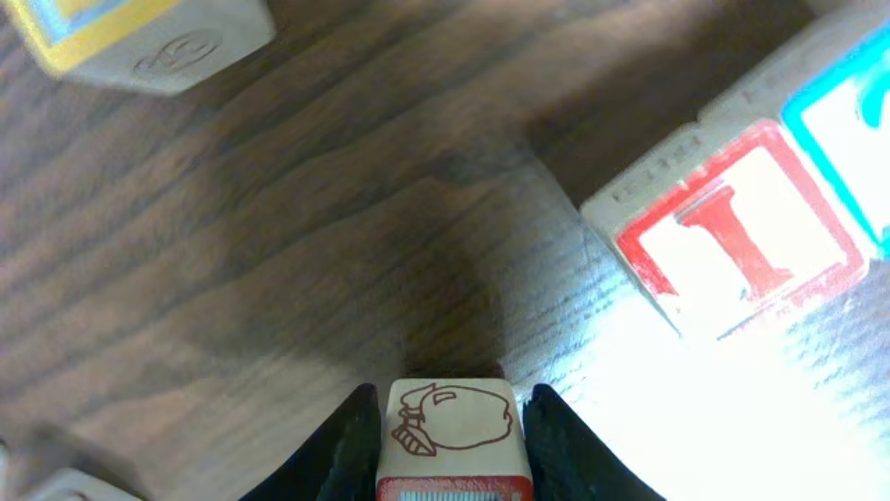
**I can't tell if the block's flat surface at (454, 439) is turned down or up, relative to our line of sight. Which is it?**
Up.

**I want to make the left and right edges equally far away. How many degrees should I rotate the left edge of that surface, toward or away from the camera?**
Turn it 3° toward the camera.

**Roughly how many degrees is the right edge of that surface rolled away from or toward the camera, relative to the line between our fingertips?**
3° toward.

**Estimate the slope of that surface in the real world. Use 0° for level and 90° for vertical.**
83°.

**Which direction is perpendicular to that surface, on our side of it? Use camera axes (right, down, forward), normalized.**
(-0.05, -0.94, -0.34)

